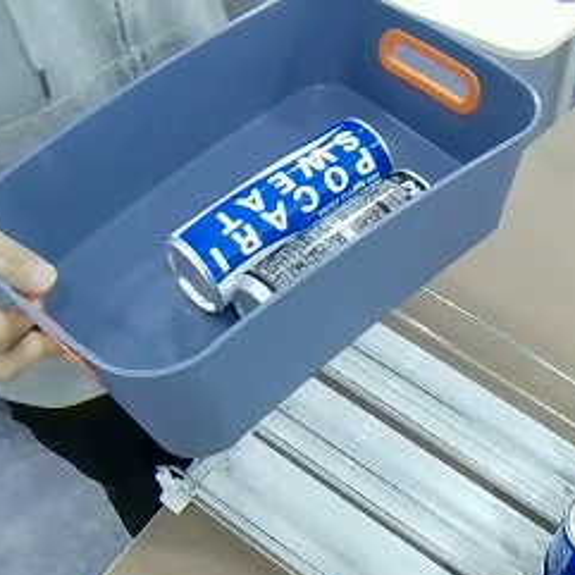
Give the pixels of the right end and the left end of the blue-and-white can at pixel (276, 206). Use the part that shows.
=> (381, 137) and (175, 279)
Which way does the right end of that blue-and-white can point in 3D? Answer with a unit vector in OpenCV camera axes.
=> x=0.74, y=-0.56, z=0.36
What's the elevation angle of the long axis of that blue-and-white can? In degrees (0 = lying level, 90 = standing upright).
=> 1 degree
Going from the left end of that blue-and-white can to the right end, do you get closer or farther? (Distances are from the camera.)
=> farther
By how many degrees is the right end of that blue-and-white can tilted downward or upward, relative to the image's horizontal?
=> up by 35 degrees
